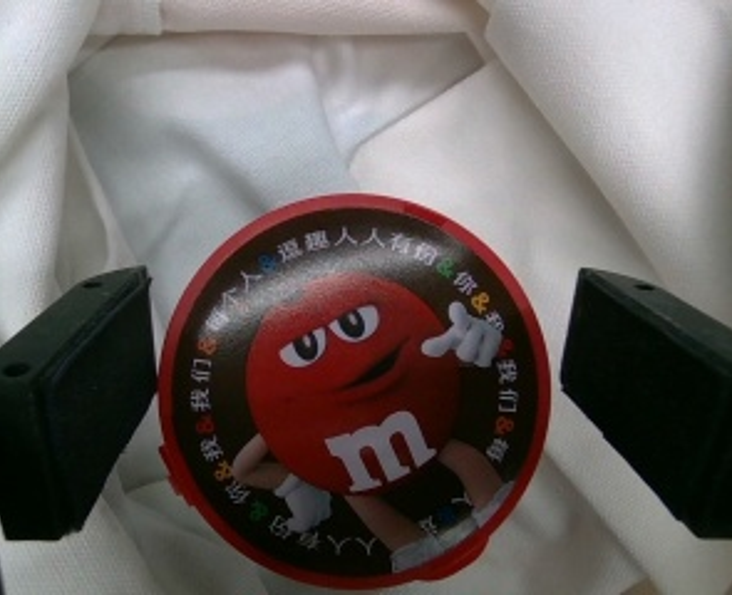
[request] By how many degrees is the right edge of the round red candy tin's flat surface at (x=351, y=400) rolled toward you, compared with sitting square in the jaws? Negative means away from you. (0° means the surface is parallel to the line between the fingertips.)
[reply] -1
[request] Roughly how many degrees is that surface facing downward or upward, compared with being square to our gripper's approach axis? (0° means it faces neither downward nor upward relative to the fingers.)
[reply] 18° upward
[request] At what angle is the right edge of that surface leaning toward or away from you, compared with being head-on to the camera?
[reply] 4° away from me
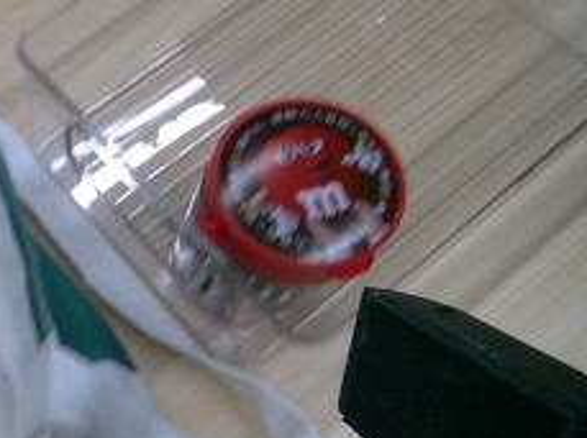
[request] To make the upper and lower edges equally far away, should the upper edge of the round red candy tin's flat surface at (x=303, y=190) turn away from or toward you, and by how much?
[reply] Turn it 30° toward me
